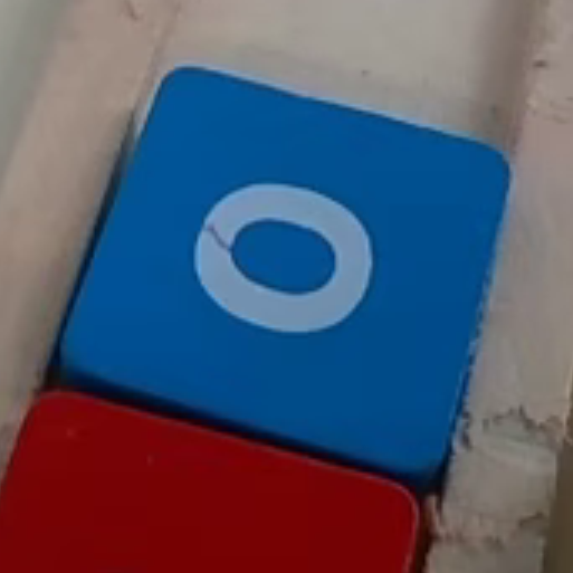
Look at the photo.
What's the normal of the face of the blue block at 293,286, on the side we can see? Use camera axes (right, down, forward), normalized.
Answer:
(0.10, -0.46, -0.88)
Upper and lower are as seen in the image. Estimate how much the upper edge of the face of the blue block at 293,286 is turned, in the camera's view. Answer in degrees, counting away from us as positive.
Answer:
28
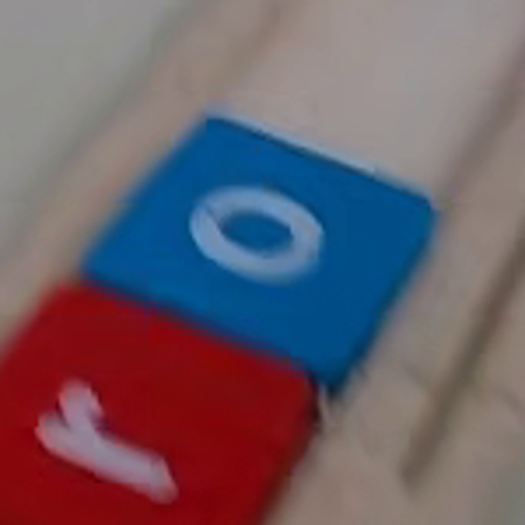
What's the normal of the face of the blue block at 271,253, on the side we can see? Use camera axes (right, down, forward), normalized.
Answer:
(0.10, -0.73, -0.67)
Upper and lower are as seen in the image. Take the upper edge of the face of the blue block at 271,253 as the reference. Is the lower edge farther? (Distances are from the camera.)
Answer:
No.
